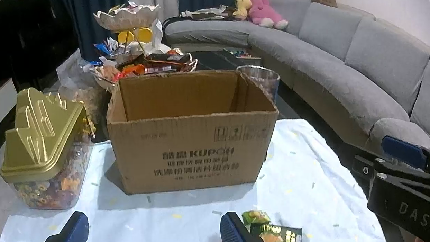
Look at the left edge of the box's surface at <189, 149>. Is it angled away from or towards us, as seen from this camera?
Towards us
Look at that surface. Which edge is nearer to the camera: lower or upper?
The upper edge
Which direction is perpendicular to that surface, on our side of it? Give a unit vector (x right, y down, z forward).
[0.23, 0.58, -0.78]
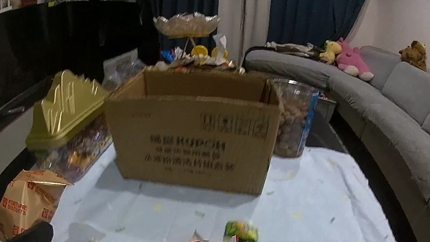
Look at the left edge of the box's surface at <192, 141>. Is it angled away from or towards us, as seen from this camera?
Away from us
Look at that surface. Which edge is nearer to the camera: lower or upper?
The upper edge
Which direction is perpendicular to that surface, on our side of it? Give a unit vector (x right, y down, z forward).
[-0.15, 0.46, -0.88]
